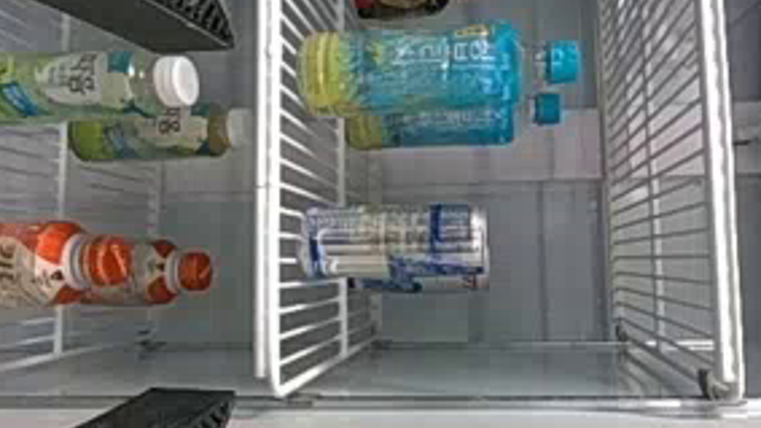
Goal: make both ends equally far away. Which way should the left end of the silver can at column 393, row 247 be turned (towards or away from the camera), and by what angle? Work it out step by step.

Ends: left column 296, row 244; right column 488, row 251
Axis, right to left (right, down, forward): [-0.99, -0.03, 0.15]
Result: turn it 7 degrees towards the camera

